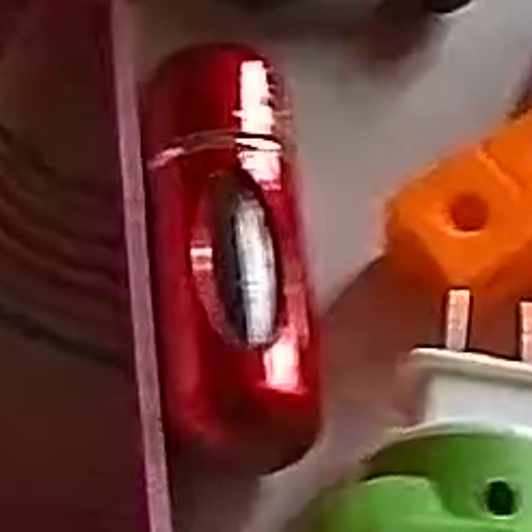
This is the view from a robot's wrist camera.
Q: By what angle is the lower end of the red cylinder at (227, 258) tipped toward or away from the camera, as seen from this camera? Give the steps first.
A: Ends: lower (242, 472); upper (212, 44)
Axis, upper to lower (right, down, forward): [0.08, 0.88, -0.47]
Result: toward by 30 degrees
